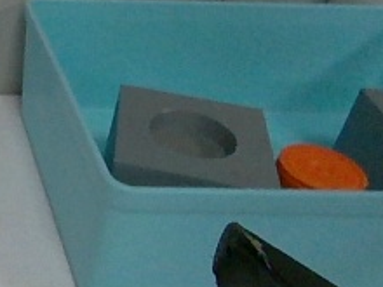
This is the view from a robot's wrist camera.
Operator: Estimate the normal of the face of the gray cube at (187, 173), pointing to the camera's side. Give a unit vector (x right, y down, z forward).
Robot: x=0.27, y=-0.79, z=-0.56
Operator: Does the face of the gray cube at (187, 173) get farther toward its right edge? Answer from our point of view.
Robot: yes
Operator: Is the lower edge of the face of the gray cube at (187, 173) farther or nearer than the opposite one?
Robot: nearer
